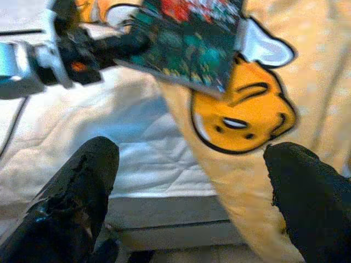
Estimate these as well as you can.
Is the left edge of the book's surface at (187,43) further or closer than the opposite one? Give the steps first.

Normal (right, down, forward): x=0.12, y=-0.18, z=-0.98
Result: closer

